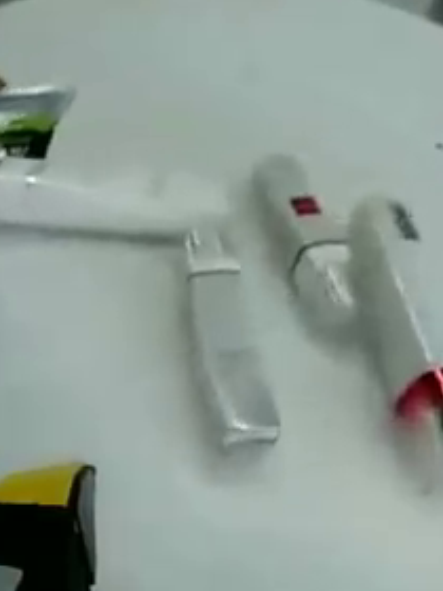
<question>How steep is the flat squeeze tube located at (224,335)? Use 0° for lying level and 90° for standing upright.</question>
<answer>1 degree</answer>
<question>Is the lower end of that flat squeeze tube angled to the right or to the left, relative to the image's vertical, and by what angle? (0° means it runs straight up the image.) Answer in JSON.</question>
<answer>{"direction": "right", "degrees": 11}</answer>
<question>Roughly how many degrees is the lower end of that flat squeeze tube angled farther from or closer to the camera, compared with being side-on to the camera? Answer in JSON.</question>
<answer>{"direction": "closer", "degrees": 36}</answer>
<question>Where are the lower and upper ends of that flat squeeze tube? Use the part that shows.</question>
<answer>(247,449) and (204,220)</answer>
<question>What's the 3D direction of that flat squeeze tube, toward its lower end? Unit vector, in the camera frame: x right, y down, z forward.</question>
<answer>(0.14, 0.77, -0.62)</answer>
